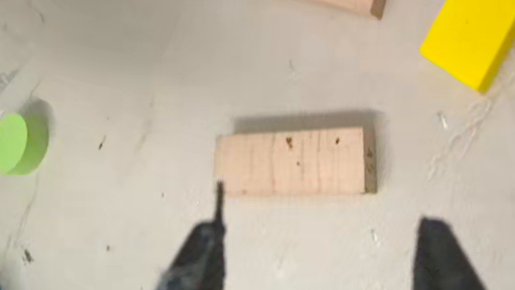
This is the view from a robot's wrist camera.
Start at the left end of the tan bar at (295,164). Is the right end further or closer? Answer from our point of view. closer
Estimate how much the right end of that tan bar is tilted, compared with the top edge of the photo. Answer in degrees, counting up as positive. 2
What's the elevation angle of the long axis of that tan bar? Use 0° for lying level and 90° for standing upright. 0 deg
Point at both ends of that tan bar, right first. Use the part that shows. (375,162) and (214,167)
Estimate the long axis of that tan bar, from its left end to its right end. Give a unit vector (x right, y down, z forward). [0.87, -0.02, -0.49]
